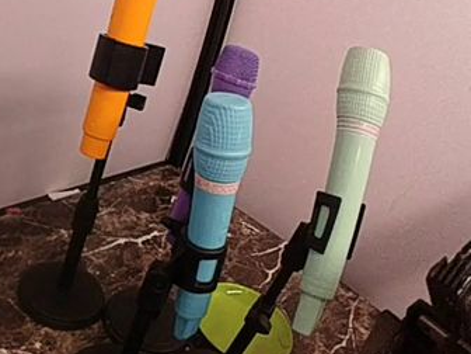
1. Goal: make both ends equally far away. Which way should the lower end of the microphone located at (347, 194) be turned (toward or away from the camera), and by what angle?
Turn it toward the camera by 2°
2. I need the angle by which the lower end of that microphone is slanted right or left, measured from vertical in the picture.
Left by 13°
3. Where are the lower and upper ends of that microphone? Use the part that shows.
(304, 335) and (371, 48)
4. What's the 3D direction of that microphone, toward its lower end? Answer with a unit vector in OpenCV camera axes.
[-0.23, 0.97, 0.05]
